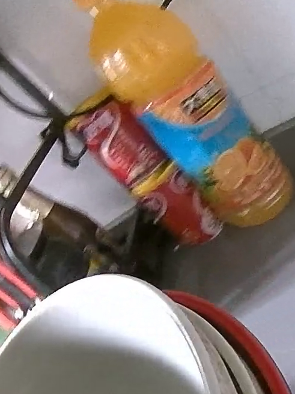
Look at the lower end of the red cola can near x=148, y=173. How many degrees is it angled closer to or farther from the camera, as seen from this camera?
13° farther from the camera

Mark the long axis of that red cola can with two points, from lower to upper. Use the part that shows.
x=208, y=242 and x=89, y=105

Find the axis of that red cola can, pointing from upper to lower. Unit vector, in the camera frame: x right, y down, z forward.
[0.64, 0.73, 0.26]

